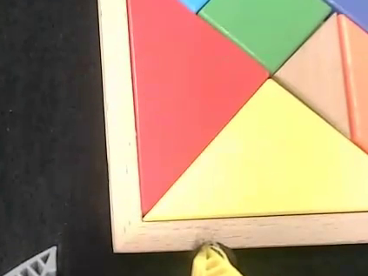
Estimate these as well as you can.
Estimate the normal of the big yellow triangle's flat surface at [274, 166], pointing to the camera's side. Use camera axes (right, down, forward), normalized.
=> [0.23, -0.28, -0.93]
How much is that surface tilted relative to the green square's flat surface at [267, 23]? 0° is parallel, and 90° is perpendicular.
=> 1°.
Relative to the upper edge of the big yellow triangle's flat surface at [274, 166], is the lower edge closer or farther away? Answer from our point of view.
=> Closer.
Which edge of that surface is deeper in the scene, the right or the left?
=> The right edge.
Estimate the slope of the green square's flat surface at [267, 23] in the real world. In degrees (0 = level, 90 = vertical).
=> 1°.
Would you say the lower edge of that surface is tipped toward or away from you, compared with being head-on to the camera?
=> Toward me.
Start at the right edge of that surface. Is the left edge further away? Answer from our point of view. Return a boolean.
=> False
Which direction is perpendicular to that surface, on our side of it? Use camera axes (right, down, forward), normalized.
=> [0.24, -0.28, -0.93]
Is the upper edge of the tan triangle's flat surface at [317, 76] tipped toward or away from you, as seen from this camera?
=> Away from me.
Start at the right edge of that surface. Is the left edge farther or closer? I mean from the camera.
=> Closer.
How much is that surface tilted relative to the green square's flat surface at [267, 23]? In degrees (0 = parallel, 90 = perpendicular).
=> 1°.
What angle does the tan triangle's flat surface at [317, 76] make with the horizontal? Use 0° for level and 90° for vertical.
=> 1°.
